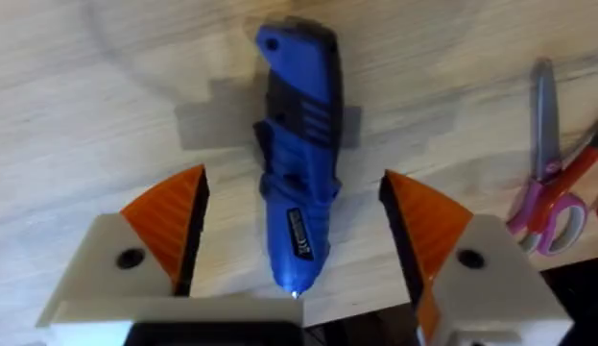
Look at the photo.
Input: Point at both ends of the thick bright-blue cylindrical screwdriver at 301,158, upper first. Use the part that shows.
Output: 304,17 and 297,296
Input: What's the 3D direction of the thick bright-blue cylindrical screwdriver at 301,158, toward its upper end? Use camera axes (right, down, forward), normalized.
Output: x=0.02, y=-0.87, z=-0.50
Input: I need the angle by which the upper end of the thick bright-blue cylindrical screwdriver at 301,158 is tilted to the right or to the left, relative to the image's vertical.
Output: 1° to the right
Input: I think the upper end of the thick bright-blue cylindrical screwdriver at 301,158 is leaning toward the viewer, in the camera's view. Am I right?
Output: yes
